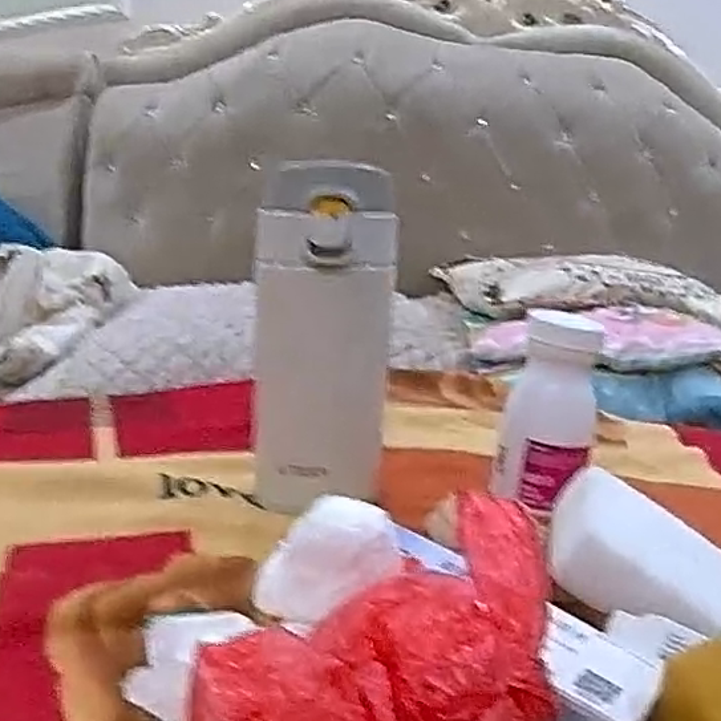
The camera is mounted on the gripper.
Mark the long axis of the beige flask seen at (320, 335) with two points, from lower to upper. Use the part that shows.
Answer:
(316, 513) and (326, 161)
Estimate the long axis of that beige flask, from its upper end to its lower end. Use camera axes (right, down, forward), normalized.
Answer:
x=-0.04, y=0.96, z=0.27
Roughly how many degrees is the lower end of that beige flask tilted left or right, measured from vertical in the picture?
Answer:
Left by 2 deg.
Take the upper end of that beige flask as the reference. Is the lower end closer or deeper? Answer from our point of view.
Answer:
Deeper.
